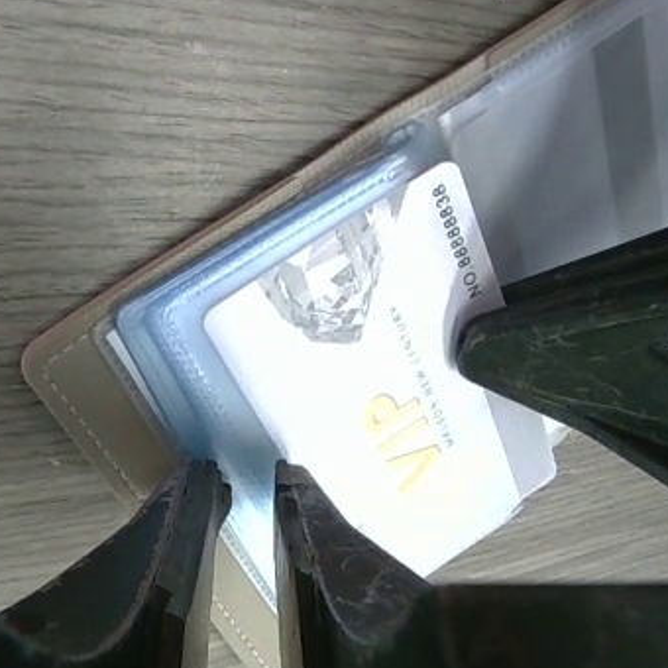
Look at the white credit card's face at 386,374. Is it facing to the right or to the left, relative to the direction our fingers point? Right
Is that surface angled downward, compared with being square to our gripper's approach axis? No
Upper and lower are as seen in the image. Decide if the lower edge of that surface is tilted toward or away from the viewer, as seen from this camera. Away
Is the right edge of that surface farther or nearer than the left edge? Farther
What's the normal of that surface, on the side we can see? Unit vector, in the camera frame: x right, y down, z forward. [0.46, 0.34, -0.82]
